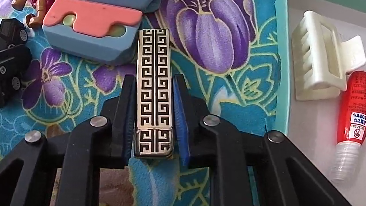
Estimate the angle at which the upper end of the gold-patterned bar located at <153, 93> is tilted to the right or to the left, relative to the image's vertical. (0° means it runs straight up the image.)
2 degrees left

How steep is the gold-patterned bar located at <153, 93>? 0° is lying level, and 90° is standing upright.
4 degrees

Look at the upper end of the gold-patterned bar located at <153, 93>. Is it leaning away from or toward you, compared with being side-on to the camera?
Away

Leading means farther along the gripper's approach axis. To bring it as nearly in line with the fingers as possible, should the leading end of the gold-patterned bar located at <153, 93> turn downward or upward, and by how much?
Turn it 37 degrees down

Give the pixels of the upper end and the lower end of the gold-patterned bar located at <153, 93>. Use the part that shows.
<150, 29> and <156, 158>

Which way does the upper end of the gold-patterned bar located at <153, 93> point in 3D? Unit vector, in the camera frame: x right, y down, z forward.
(-0.10, -0.95, 0.28)

